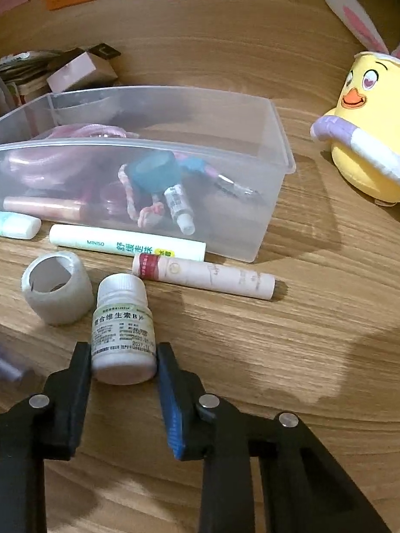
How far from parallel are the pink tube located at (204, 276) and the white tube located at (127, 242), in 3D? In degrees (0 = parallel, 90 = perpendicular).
3°.
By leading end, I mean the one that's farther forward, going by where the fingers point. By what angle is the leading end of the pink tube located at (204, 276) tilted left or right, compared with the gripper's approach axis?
Left by 71°.
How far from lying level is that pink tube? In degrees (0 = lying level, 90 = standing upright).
1°.
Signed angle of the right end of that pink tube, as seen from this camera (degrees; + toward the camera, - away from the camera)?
0
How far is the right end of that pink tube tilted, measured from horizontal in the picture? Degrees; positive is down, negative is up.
11
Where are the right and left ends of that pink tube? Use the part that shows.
(276, 290) and (132, 262)
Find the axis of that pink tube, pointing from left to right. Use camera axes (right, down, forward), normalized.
[0.98, 0.18, -0.02]
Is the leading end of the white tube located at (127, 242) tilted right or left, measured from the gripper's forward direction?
Left.
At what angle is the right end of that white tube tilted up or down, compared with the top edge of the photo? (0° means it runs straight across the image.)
Down by 6°.
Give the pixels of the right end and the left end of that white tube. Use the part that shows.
(205, 252) and (48, 236)
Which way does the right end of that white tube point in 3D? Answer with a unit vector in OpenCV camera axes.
[0.99, 0.13, -0.04]
